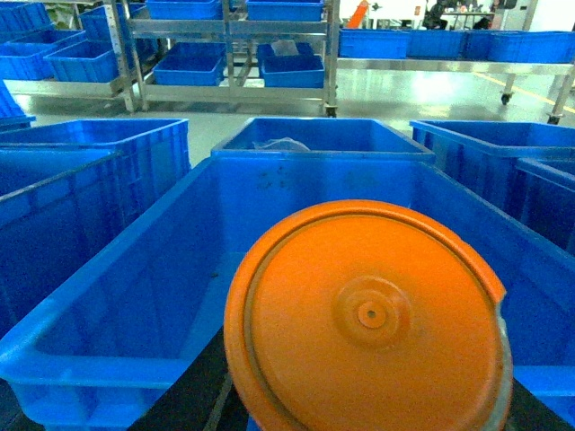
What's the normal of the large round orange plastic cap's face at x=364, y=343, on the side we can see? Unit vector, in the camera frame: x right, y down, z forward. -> (-0.04, -0.24, -0.97)
